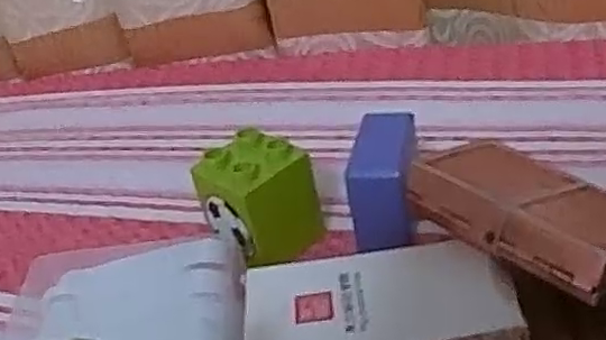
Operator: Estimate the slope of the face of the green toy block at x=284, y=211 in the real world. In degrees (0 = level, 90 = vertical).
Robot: 89°
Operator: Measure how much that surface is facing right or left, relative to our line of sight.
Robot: right by 41°
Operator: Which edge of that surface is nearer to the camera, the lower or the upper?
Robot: upper
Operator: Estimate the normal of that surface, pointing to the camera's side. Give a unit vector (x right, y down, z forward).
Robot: [0.63, 0.31, -0.71]
